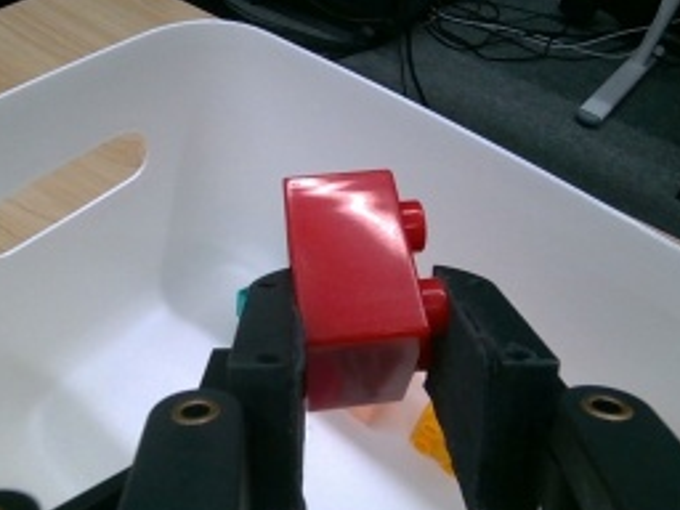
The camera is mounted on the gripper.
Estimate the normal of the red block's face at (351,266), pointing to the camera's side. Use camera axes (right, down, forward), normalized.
(0.03, -0.52, -0.85)
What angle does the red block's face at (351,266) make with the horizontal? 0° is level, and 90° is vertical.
9°
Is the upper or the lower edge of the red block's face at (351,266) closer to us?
The lower edge
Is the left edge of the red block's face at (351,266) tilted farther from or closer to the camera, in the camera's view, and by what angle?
3° closer to the camera
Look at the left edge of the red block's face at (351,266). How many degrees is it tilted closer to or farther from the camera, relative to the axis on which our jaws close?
0°
